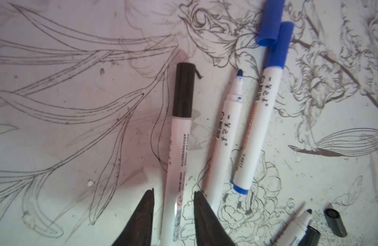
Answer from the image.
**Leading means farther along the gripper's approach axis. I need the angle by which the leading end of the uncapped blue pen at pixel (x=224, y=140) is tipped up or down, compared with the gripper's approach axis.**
up by 67°

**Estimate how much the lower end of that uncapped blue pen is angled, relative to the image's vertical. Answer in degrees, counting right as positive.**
-13

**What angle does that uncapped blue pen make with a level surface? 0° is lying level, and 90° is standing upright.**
1°

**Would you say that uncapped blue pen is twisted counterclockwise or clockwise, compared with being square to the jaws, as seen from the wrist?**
clockwise

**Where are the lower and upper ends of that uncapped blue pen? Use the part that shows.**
(x=208, y=211) and (x=240, y=71)

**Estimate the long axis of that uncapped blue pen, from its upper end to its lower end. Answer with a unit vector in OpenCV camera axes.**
(-0.22, 0.97, 0.06)

